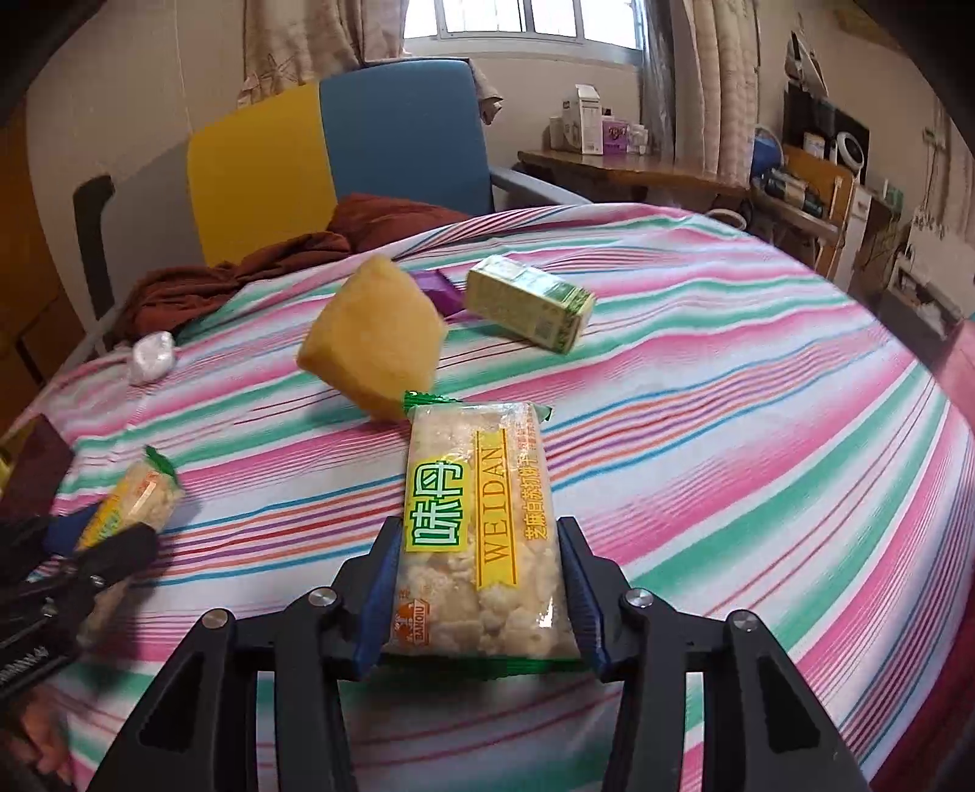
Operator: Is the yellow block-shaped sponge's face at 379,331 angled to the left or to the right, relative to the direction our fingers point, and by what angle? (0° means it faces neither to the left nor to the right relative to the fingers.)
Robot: right by 39 degrees
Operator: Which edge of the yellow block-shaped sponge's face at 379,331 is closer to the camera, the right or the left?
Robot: left
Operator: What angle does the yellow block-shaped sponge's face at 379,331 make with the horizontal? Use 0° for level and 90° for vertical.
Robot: 55 degrees
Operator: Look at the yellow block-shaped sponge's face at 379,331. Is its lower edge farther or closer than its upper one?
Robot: closer
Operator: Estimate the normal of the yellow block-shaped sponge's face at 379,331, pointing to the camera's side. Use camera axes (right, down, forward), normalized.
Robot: (0.62, -0.17, -0.77)
